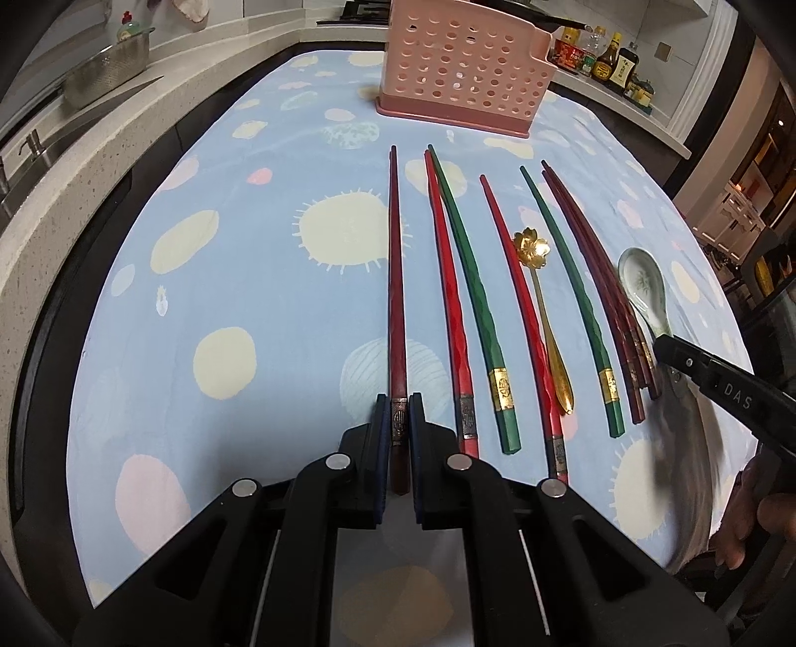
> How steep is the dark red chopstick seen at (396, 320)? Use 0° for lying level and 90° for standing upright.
0 degrees.
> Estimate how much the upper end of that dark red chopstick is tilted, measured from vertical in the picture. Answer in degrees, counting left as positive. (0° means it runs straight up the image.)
1
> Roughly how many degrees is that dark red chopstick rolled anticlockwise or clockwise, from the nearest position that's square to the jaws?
Anticlockwise by 2 degrees.
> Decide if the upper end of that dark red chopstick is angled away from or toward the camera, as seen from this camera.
Away from the camera.
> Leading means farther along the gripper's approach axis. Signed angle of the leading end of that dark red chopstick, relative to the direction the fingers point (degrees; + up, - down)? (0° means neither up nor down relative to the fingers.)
46
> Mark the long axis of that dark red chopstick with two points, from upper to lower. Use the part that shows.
(393, 146) and (400, 494)
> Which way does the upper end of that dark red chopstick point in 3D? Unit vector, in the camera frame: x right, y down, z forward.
(-0.02, -0.87, 0.48)
